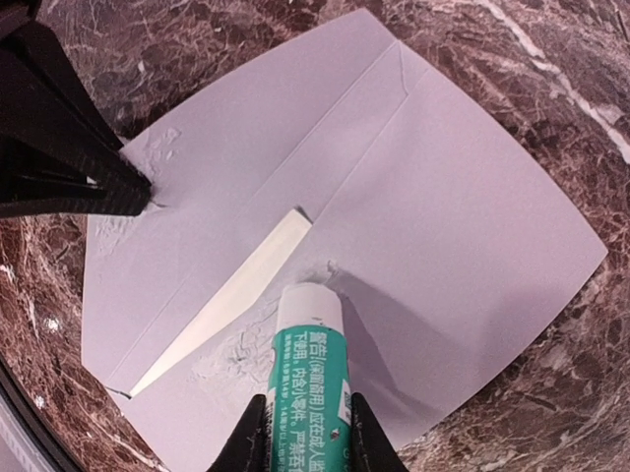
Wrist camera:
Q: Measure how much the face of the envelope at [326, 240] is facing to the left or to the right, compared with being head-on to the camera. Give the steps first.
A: Normal (right, down, forward): [-0.23, 0.02, -0.97]
Result: 11° to the left
